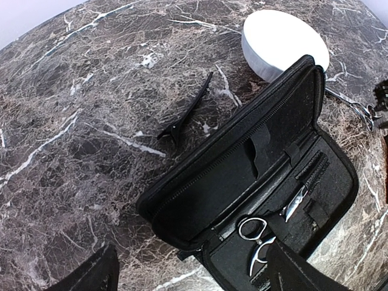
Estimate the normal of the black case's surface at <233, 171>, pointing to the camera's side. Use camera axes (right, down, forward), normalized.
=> x=0.56, y=0.47, z=-0.69
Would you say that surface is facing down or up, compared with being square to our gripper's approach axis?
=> down
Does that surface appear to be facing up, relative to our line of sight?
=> no
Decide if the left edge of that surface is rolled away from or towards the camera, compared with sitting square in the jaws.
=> towards
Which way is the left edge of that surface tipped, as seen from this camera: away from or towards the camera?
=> towards
